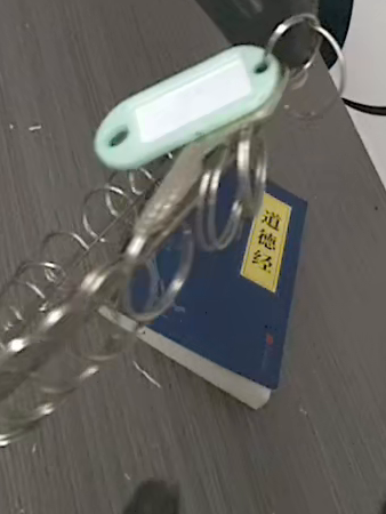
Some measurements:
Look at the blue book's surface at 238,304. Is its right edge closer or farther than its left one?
Farther
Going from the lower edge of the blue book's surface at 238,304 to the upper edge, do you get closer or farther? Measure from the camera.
Farther
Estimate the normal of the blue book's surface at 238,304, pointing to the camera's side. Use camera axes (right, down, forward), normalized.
(0.42, -0.58, -0.70)
